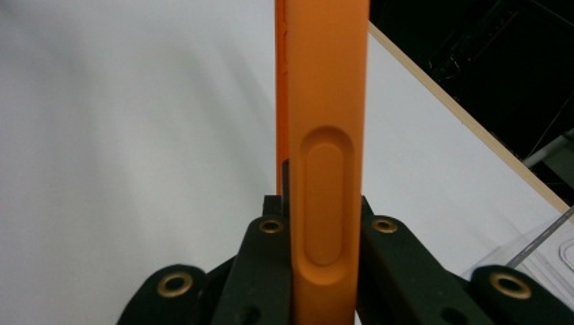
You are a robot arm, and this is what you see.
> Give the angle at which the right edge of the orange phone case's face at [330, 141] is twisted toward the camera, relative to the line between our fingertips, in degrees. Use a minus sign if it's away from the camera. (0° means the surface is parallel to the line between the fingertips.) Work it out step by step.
Normal (right, down, forward): x=-0.01, y=0.29, z=-0.96
Line between the fingertips: x=1.00, y=0.01, z=0.01
Result: 1
